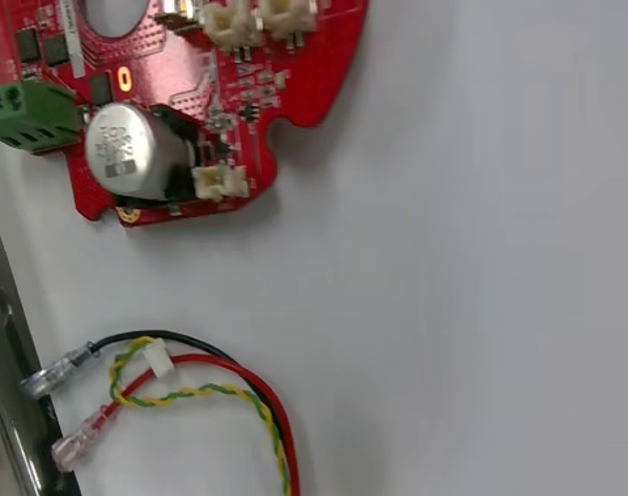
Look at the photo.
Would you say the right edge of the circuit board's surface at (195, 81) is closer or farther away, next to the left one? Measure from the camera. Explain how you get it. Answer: Normal (right, down, forward): (-0.31, -0.02, -0.95)
Result: Closer
